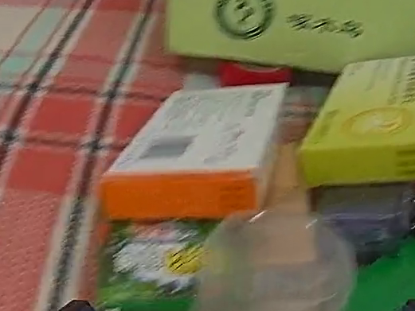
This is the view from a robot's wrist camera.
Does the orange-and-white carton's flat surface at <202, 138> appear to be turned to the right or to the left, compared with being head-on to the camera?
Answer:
Left.
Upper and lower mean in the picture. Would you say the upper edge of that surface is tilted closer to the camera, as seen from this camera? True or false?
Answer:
False.
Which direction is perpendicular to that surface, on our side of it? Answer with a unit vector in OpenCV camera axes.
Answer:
[-0.12, -0.91, -0.40]
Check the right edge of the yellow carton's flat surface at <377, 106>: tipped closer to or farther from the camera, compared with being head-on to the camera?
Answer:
Closer.
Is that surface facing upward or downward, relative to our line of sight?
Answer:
Up.
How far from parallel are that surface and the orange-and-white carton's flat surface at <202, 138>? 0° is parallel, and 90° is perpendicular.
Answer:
9°.
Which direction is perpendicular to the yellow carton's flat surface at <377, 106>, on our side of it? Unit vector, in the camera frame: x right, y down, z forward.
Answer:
[-0.27, -0.86, -0.43]
